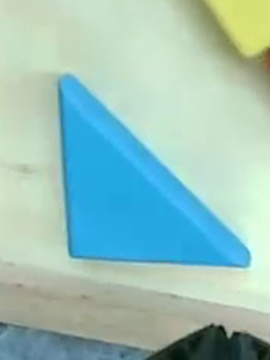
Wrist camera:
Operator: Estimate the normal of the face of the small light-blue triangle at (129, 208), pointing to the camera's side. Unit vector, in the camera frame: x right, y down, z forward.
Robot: x=-0.21, y=0.33, z=-0.92
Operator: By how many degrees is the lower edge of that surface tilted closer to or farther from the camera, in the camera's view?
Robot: Farther from the camera by 22 deg
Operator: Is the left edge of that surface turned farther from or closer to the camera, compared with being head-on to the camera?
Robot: Farther from the camera
